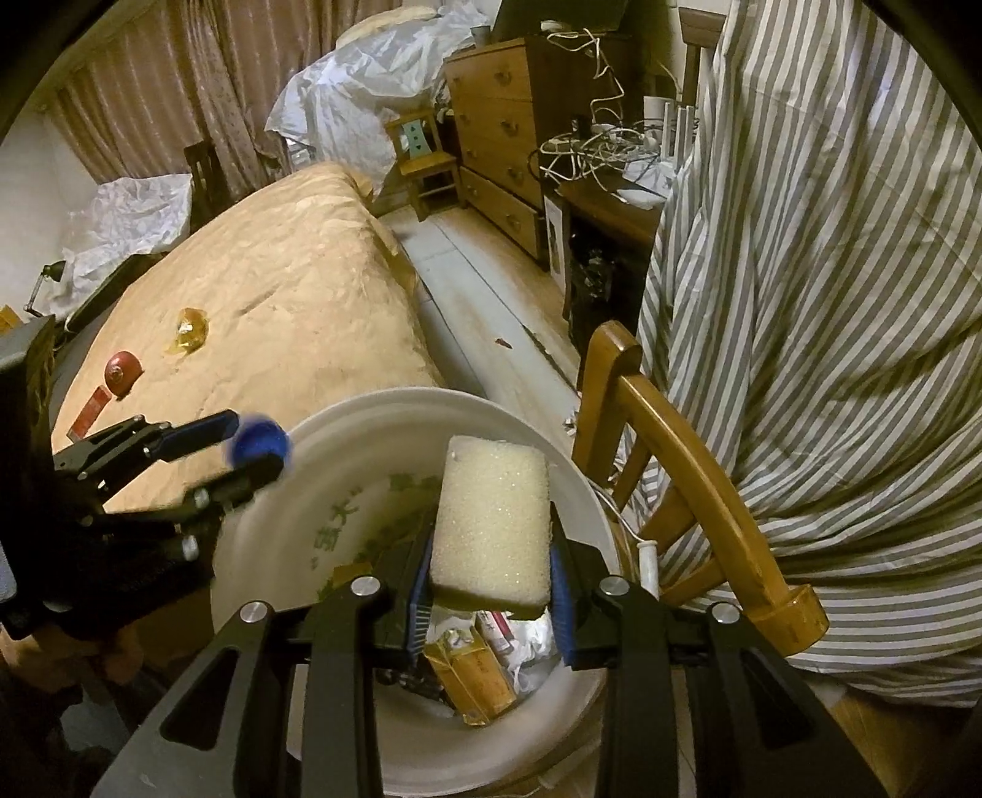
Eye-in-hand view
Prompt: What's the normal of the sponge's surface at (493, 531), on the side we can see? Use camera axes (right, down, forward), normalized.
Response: x=0.07, y=-0.69, z=-0.72

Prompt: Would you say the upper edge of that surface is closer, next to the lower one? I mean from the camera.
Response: no

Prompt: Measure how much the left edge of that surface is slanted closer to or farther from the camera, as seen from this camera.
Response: 5° closer

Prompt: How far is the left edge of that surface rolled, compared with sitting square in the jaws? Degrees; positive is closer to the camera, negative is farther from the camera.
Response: 4

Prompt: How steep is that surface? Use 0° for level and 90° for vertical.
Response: 15°

